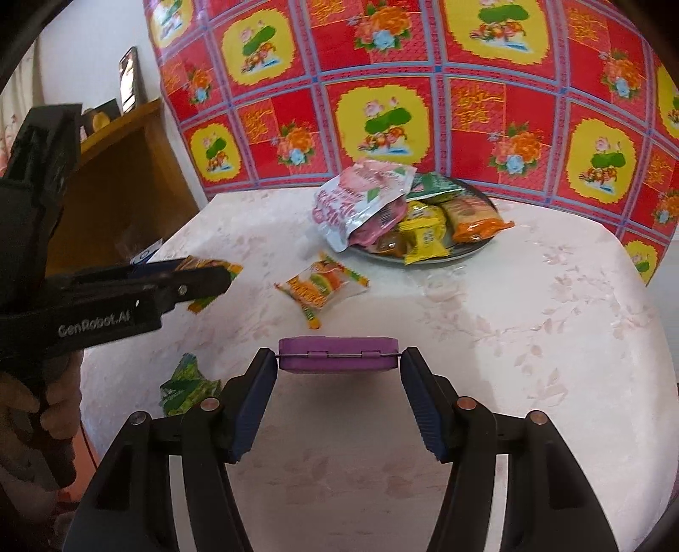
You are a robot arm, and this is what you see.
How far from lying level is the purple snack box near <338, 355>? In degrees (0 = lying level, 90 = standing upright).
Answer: 10°
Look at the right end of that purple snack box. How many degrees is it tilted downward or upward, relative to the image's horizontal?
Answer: Upward by 2°
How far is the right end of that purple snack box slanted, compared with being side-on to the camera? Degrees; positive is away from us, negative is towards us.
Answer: 0
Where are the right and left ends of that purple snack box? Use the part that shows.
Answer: <398, 352> and <278, 356>
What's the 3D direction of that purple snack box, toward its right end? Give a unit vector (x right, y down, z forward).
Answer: x=1.00, y=-0.03, z=0.02
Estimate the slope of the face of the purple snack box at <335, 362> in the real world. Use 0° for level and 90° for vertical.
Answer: 32°
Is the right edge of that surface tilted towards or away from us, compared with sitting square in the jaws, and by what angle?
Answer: Away from us by 1°
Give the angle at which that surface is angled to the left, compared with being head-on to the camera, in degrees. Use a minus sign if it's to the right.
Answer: 0
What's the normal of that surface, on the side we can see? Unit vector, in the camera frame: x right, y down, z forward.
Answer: x=0.01, y=-0.27, z=-0.96
